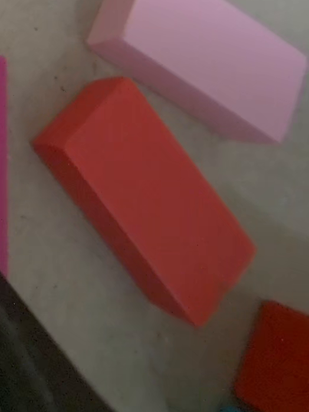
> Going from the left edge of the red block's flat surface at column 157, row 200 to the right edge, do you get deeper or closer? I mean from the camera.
deeper
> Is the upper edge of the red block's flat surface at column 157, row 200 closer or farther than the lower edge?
closer
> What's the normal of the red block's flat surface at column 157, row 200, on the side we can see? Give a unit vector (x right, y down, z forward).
x=0.67, y=0.17, z=-0.72
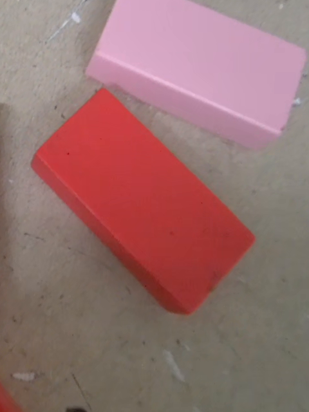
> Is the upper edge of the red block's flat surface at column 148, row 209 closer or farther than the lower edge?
farther
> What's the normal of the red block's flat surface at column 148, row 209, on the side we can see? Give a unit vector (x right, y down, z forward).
x=0.34, y=-0.16, z=-0.93
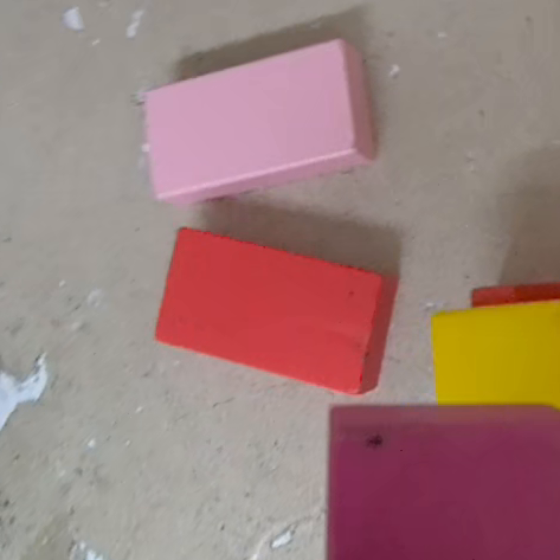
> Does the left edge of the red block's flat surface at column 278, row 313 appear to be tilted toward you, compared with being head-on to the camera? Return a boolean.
false
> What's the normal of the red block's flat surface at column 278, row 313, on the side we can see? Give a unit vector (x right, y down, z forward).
x=-0.43, y=-0.03, z=-0.90
